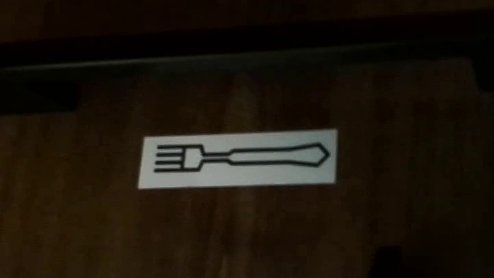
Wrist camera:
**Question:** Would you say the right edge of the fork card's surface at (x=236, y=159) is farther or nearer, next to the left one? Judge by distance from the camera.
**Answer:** Nearer.

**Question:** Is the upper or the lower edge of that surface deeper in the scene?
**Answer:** The upper edge.

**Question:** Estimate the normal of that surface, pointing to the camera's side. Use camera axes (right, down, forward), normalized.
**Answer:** (-0.46, -0.28, -0.84)

